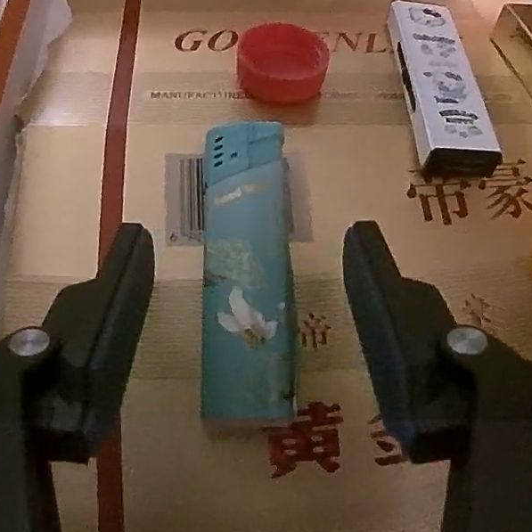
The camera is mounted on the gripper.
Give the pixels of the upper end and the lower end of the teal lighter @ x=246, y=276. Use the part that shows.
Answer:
x=240, y=121 and x=253, y=429
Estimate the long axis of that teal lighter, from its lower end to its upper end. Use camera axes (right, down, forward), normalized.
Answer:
[-0.05, -0.95, 0.30]
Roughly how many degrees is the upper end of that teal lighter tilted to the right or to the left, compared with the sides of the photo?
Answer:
to the left by 2°
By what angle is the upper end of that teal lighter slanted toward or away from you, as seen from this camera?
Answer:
away from me by 18°
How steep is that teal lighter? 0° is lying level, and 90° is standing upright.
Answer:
5°
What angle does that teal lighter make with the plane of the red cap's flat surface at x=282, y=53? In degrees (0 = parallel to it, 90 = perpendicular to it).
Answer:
3°
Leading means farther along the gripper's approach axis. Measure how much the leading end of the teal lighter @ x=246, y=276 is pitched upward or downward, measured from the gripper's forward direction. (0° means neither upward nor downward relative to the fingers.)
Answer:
upward by 39°
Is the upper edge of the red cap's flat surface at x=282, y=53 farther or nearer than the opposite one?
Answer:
farther
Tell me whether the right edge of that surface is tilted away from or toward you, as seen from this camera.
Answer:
away from me
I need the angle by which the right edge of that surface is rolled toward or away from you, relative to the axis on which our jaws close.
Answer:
away from me by 3°
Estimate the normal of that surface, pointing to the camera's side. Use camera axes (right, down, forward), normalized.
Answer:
[0.10, -0.36, -0.93]
